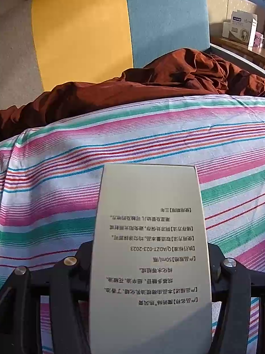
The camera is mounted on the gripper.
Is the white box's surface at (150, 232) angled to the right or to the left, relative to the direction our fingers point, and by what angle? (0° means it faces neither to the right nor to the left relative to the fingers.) 2 degrees right
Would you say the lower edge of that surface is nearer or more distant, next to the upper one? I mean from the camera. nearer
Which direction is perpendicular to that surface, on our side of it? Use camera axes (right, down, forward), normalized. x=-0.04, y=-0.52, z=-0.86
